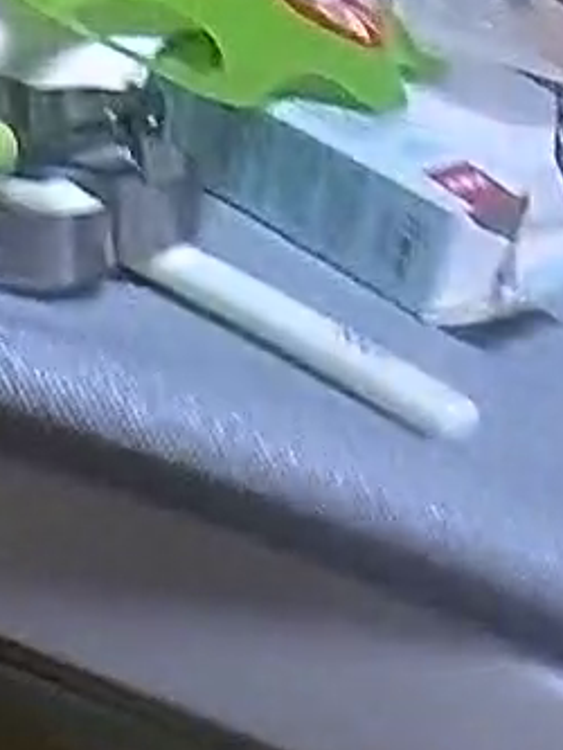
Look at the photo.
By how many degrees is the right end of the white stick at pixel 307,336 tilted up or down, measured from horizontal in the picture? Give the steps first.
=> Ends: right 471,434; left 139,246
Result: 30° down
